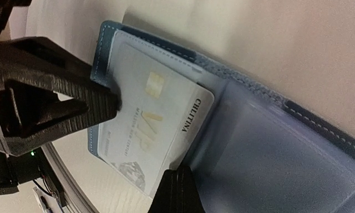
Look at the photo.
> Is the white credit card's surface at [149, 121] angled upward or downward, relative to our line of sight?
Down.
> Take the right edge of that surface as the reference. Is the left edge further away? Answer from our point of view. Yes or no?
Yes.
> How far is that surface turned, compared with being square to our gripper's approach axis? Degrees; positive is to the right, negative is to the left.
-34
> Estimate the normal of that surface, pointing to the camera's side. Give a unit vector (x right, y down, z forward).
(-0.52, 0.24, -0.82)
